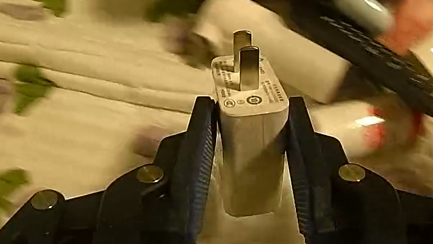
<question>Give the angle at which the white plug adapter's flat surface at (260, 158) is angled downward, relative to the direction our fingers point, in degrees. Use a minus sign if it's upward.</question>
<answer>8</answer>
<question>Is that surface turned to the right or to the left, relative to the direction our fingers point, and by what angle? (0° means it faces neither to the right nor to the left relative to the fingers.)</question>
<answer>Right by 7°</answer>
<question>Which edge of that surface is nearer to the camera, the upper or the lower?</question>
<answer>Upper</answer>
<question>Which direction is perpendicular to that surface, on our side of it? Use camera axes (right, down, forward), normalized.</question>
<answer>(0.05, 0.64, -0.77)</answer>
